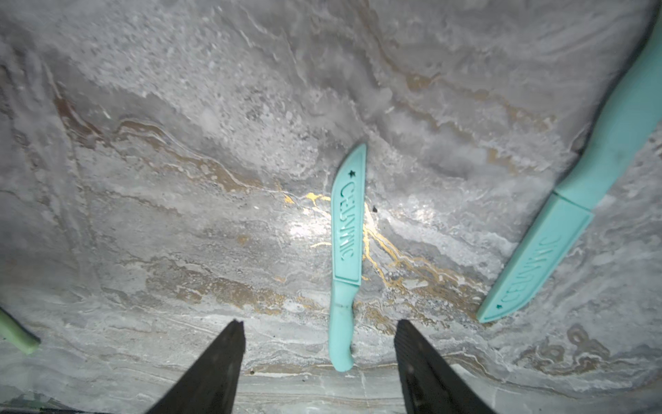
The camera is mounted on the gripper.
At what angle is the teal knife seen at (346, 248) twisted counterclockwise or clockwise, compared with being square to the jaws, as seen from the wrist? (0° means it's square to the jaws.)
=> 0°
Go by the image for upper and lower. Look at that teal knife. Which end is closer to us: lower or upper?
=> upper
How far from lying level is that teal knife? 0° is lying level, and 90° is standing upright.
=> 3°
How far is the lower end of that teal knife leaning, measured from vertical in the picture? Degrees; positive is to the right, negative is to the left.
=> -3
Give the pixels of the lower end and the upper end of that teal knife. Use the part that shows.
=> (340, 371) and (350, 143)
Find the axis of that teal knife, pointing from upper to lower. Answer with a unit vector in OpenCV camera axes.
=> (-0.01, 0.91, 0.41)
